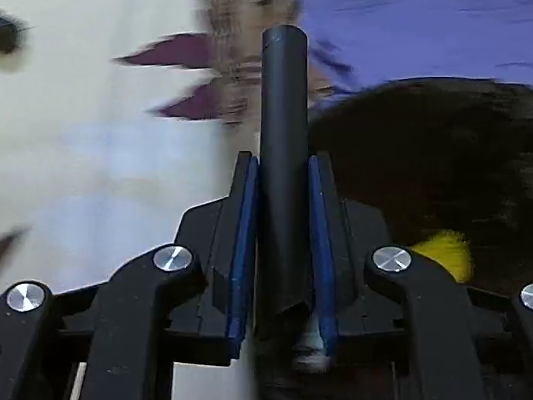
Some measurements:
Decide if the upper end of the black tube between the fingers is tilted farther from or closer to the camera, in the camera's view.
Farther

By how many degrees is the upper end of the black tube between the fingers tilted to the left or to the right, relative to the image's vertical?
0°

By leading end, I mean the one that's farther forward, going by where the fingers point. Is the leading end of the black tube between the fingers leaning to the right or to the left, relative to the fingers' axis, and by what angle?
0°

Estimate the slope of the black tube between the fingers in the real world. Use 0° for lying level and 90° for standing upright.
7°

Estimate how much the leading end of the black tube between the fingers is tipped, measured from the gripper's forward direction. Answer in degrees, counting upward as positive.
34

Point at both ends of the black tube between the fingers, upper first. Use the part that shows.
(283, 25) and (285, 338)

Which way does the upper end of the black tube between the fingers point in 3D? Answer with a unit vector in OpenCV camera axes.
[0.01, -0.92, 0.40]

